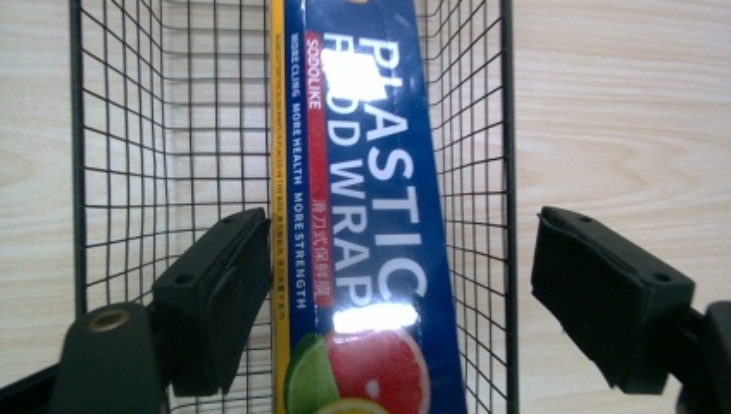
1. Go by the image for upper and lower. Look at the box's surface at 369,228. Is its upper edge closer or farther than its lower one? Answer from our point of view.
farther
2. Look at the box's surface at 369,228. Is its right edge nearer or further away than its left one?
further away
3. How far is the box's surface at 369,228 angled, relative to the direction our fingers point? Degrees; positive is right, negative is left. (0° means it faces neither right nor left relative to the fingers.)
13
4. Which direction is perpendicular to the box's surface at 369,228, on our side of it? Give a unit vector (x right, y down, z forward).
x=0.18, y=-0.26, z=-0.95
